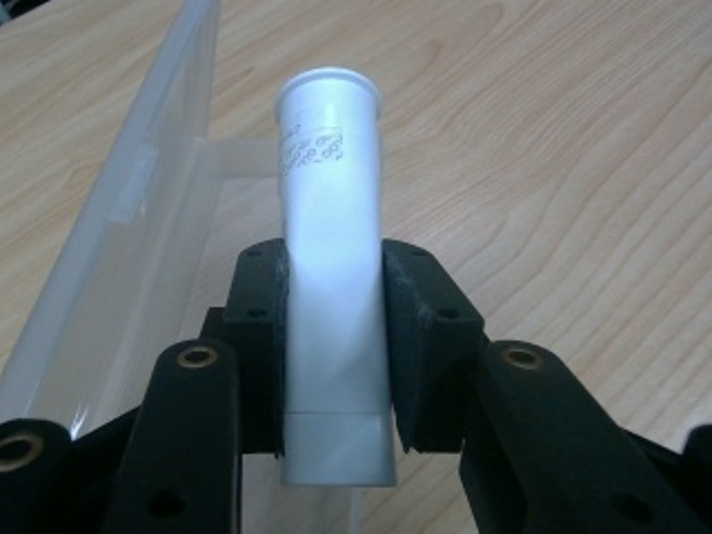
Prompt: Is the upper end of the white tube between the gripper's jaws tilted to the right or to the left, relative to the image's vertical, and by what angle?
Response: To the left by 2°.

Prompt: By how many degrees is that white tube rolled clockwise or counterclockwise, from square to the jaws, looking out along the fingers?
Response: 0°.

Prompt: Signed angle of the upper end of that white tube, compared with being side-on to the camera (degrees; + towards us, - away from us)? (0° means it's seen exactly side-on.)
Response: -19

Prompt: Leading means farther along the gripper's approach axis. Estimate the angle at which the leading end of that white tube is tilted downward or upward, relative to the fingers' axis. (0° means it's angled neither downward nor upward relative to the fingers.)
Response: Upward by 56°.

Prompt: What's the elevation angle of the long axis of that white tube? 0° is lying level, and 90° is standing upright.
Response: 17°.

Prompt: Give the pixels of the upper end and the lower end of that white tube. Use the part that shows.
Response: (326, 69) and (338, 484)

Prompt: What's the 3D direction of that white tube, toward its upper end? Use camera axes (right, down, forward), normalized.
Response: [-0.04, -0.96, 0.28]

